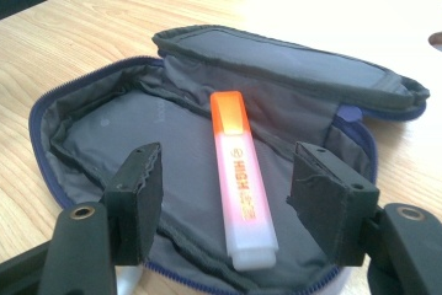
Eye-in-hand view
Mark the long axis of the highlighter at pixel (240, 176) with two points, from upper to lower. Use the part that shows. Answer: (226, 90) and (255, 269)
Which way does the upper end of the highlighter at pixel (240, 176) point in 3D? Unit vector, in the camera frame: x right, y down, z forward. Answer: (-0.10, -0.80, 0.60)
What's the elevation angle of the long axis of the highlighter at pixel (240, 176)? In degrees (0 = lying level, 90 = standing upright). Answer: 3 degrees
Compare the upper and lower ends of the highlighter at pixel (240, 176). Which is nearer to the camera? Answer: the lower end
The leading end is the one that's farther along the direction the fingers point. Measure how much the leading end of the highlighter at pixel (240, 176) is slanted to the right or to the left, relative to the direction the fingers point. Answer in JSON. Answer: {"direction": "left", "degrees": 4}
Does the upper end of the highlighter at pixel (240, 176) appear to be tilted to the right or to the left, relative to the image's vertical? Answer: left
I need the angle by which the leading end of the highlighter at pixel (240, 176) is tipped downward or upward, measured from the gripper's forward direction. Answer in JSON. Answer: {"direction": "up", "degrees": 35}
